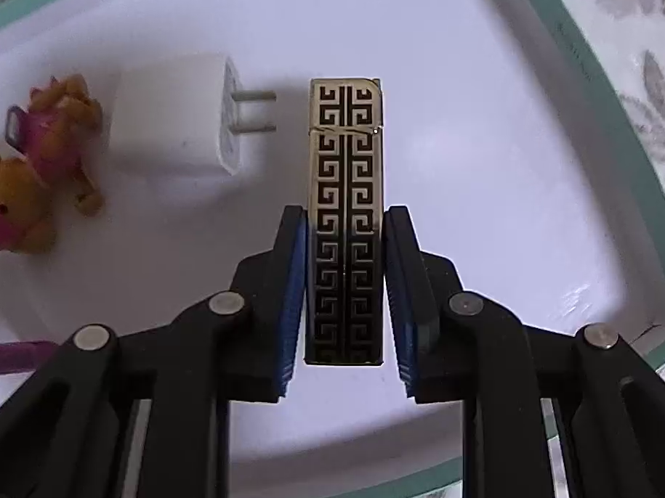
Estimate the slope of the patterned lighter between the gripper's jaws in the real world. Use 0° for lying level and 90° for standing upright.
6°.
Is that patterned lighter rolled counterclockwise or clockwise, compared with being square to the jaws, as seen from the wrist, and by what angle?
0°.
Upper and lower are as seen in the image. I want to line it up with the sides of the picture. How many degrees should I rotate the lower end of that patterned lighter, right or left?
0°.
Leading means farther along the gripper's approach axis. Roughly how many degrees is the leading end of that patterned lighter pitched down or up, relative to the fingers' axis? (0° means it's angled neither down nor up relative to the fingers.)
Up by 58°.
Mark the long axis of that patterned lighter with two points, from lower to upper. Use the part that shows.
<347, 365> and <346, 79>
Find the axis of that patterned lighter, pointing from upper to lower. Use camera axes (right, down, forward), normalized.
(0.00, 1.00, 0.03)
